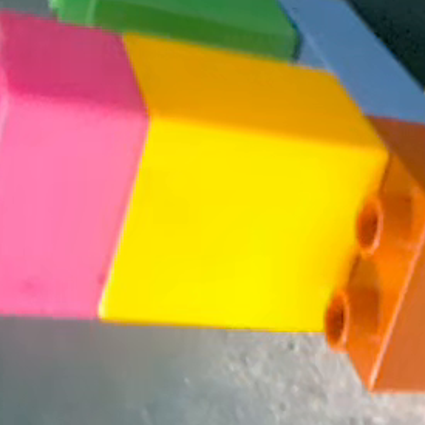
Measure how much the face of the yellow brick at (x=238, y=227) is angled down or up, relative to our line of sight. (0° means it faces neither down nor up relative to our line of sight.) Down by 31°.
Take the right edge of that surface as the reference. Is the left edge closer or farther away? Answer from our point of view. Closer.
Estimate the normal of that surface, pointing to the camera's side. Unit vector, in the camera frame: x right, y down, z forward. x=0.19, y=0.50, z=-0.84
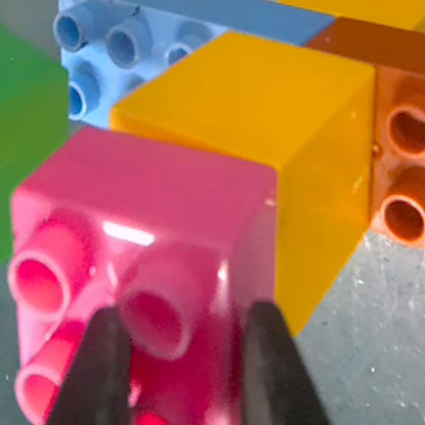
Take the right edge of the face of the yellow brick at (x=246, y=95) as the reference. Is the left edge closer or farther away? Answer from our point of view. Closer.
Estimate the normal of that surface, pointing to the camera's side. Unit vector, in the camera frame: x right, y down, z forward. x=0.07, y=-0.80, z=-0.59
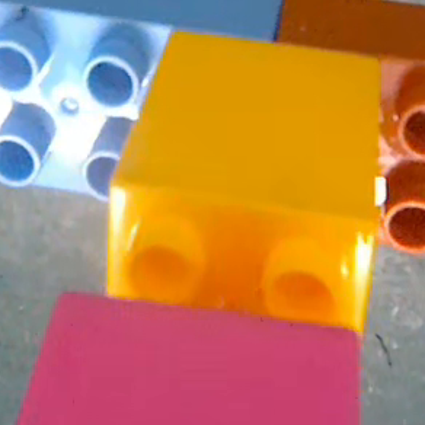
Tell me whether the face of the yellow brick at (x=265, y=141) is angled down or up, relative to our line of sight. Up.
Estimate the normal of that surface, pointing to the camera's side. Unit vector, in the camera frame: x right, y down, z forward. x=0.08, y=-0.78, z=-0.62
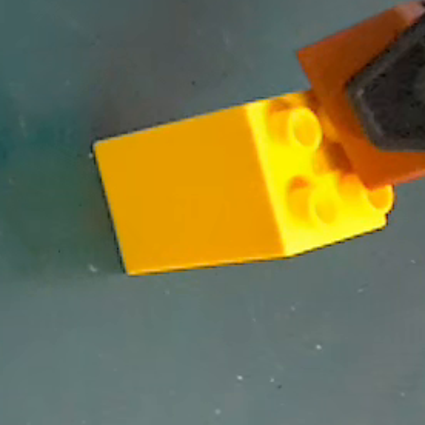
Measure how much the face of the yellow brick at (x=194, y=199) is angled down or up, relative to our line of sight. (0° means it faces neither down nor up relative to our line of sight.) Down by 12°.
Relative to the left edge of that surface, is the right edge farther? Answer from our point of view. No.
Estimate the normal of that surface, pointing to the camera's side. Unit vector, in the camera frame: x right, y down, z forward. x=-0.62, y=0.17, z=-0.77
